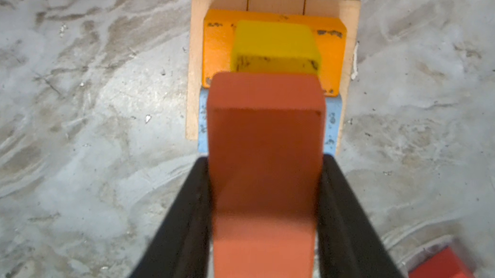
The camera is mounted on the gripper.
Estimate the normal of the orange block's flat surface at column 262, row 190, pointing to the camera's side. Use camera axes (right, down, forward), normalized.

x=-0.05, y=0.63, z=-0.77

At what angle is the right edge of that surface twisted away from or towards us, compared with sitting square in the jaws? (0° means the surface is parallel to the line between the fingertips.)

Towards by 1°

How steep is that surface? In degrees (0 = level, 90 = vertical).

2°

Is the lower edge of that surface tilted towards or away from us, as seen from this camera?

Away

